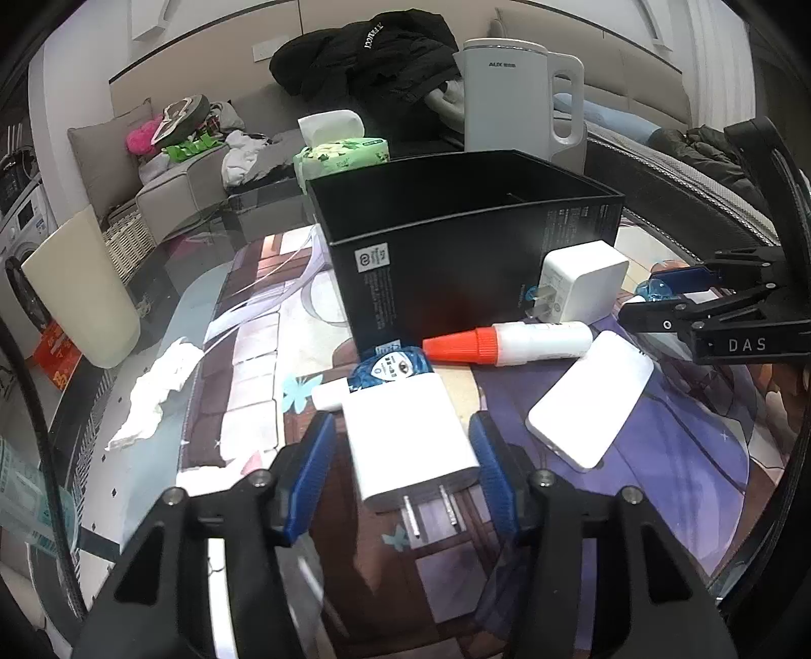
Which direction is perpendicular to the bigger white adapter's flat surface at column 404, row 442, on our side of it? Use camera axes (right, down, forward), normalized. [-0.16, -0.77, -0.62]
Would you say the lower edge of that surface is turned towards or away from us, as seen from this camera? Towards us
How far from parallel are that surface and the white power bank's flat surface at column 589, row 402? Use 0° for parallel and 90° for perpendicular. 8°
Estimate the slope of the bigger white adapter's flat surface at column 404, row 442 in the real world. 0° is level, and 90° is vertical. 6°
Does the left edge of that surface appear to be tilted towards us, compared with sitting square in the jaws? No
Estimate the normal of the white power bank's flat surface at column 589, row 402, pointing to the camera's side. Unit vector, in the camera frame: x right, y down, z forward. [-0.08, -0.71, -0.70]
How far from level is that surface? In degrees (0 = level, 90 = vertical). 2°
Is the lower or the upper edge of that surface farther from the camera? The upper edge
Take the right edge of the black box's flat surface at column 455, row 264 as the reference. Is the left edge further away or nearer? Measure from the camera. Nearer
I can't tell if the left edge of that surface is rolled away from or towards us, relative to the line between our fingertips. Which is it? Towards us
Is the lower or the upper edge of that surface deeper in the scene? The lower edge
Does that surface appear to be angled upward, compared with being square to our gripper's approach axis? No
